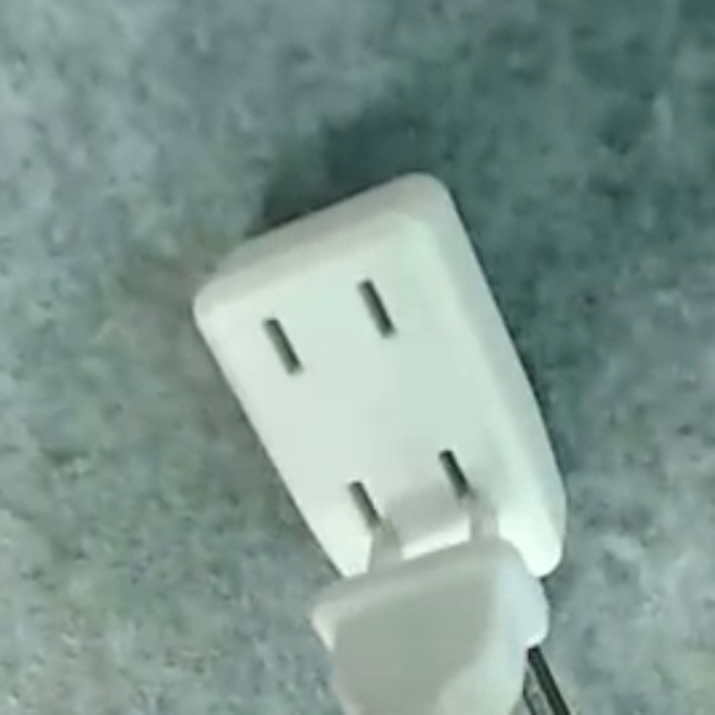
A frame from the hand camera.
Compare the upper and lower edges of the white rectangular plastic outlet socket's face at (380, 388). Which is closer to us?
the upper edge
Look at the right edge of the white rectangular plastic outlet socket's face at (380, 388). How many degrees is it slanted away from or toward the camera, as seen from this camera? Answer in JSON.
{"direction": "toward", "degrees": 7}
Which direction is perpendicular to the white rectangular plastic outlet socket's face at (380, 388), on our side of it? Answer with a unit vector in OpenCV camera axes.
[-0.14, 0.34, -0.93]
